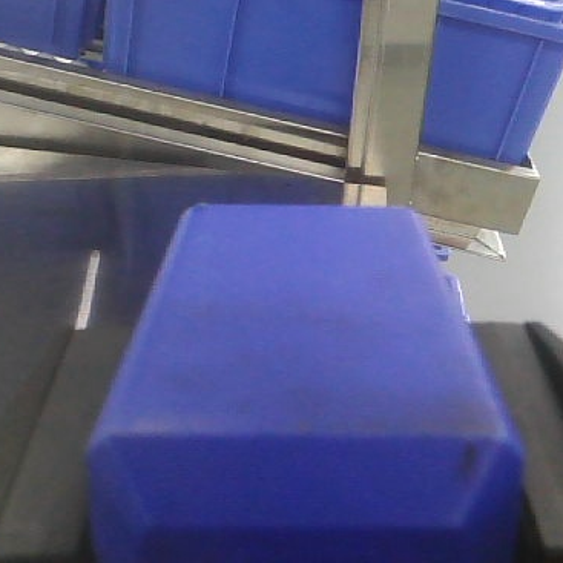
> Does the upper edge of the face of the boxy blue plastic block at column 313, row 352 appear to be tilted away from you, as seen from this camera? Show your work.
Normal (right, down, forward): (-0.03, -0.87, -0.50)
Result: Yes
